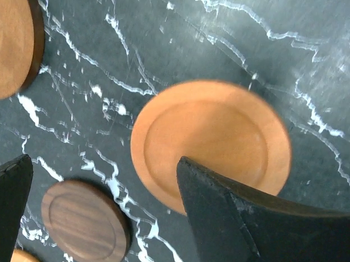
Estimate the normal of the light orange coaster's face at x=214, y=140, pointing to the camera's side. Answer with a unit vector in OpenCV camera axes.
x=-0.21, y=0.31, z=-0.93
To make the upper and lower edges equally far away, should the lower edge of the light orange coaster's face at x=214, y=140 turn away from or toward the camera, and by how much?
Turn it toward the camera by 20 deg
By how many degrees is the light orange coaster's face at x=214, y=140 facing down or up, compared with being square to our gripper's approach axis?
Up by 30 deg
